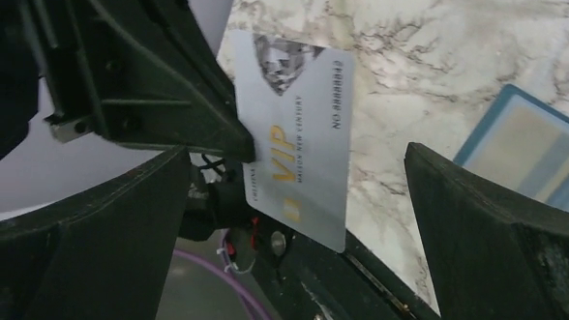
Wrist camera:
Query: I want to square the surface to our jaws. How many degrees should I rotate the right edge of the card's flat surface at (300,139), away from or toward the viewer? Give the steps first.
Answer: Normal (right, down, forward): (-0.61, 0.46, -0.64)
Line between the fingertips: (1.00, -0.01, -0.07)
Result: turn it away from the viewer by 34 degrees
